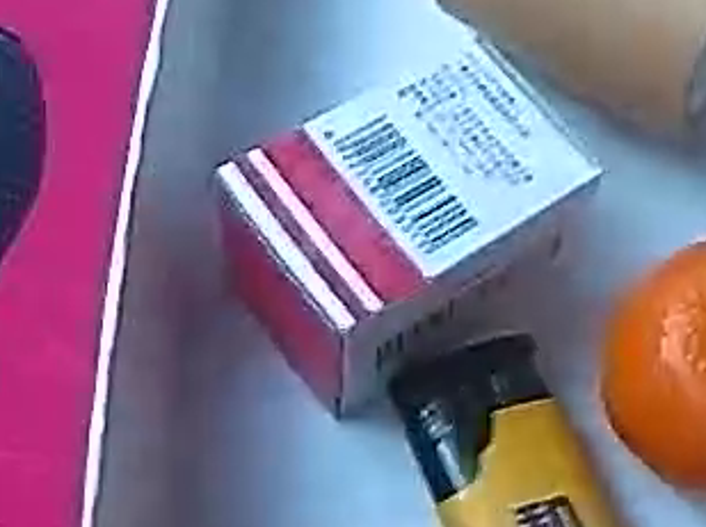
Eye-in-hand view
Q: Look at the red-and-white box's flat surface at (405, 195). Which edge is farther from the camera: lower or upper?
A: upper
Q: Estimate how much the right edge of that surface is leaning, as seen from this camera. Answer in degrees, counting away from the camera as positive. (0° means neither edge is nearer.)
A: 4
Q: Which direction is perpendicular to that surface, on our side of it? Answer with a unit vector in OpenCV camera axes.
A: x=0.03, y=-0.49, z=-0.87
